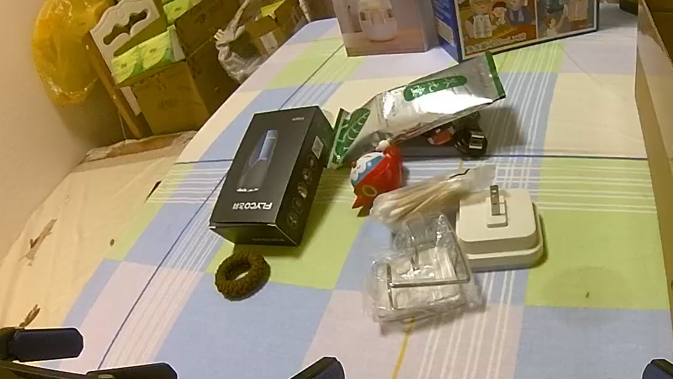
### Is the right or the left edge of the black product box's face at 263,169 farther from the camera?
left

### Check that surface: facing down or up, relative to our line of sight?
up

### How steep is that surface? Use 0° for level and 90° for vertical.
16°

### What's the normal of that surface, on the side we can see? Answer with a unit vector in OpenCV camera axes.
[-0.39, -0.54, -0.74]

